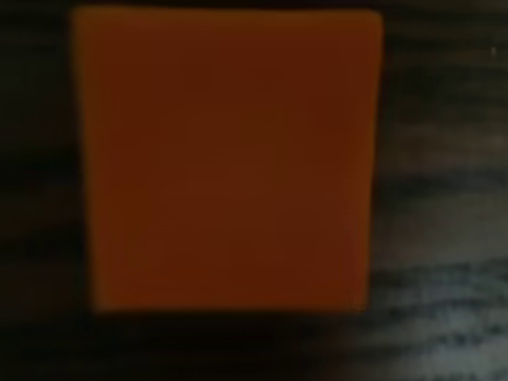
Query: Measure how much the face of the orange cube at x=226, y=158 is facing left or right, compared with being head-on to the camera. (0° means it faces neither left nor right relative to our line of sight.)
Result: 0 degrees
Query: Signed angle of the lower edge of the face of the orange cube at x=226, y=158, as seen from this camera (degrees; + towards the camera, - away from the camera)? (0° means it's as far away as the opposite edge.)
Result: -3
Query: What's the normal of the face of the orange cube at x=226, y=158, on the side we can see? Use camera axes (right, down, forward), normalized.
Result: (0.04, 0.10, -0.99)
